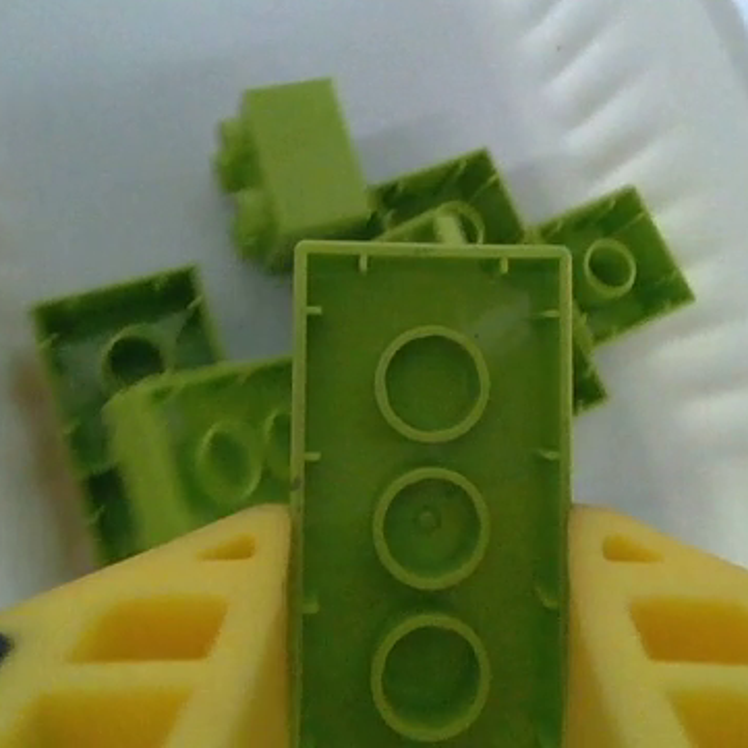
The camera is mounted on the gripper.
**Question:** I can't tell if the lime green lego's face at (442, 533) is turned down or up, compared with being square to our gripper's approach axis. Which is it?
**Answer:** Up.

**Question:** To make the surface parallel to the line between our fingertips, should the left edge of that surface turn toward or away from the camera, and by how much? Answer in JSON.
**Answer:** {"turn": "away", "degrees": 3}

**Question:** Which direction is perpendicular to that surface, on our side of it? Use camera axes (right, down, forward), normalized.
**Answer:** (0.00, -0.06, -1.00)

